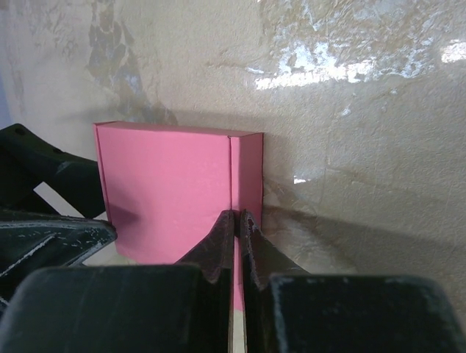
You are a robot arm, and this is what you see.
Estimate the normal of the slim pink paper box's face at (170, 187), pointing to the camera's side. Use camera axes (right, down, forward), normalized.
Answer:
(-0.60, 0.22, -0.76)
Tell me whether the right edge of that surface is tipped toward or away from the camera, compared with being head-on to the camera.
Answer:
toward
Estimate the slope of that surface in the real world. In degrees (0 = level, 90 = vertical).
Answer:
7 degrees
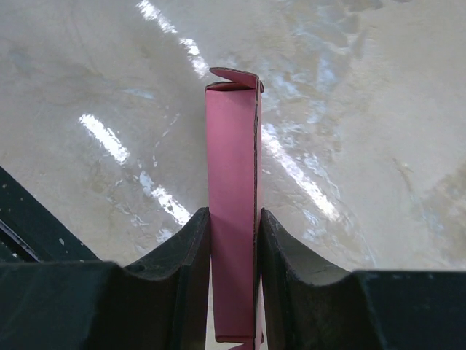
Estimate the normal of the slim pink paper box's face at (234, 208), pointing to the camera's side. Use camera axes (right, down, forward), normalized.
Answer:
(-0.15, 0.09, -0.98)
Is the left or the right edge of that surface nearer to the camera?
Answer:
right
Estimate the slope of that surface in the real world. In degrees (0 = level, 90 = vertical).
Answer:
12 degrees
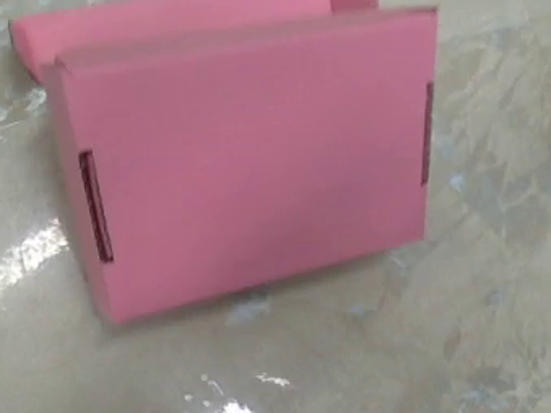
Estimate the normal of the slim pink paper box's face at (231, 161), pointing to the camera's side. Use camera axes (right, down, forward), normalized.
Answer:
(0.45, 0.19, -0.87)
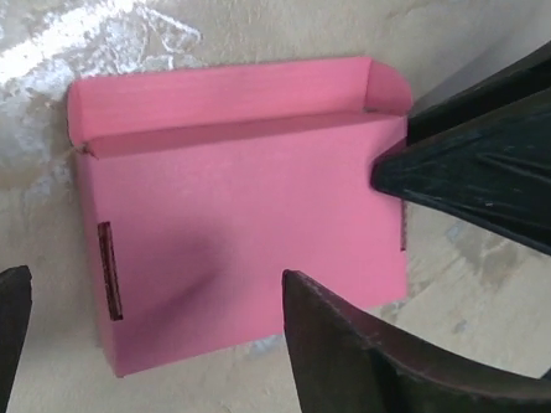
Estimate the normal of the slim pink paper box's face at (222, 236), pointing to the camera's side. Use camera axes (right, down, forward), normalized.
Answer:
(0.50, 0.18, -0.85)
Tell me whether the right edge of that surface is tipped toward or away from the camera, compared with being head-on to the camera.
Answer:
away
